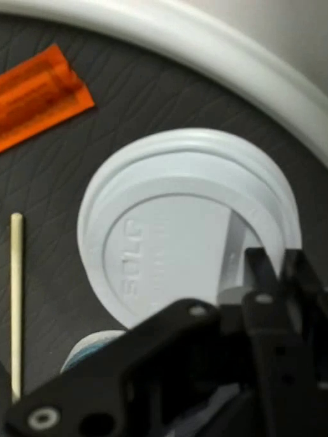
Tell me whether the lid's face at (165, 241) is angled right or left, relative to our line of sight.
Left
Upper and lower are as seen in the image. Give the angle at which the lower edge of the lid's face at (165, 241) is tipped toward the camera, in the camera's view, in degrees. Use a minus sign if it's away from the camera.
-34
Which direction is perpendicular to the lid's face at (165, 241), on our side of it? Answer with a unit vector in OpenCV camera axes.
(-0.12, 0.52, -0.85)
